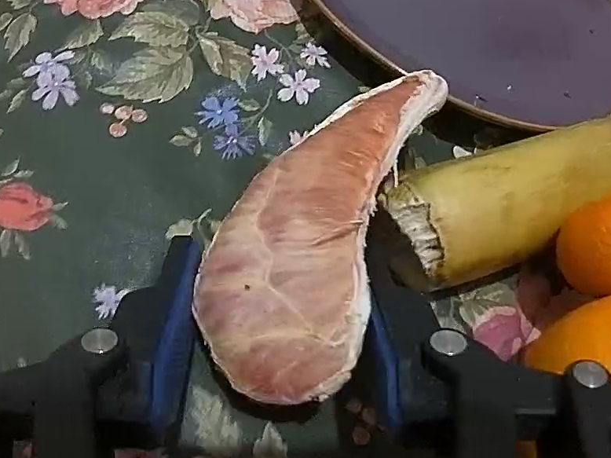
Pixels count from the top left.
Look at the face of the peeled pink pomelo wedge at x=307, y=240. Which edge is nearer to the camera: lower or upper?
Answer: The lower edge.
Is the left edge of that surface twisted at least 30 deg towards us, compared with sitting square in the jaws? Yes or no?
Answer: No.
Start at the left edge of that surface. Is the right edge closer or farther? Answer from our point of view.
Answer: Closer.
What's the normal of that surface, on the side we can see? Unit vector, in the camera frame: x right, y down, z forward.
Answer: x=-0.22, y=-0.60, z=-0.77
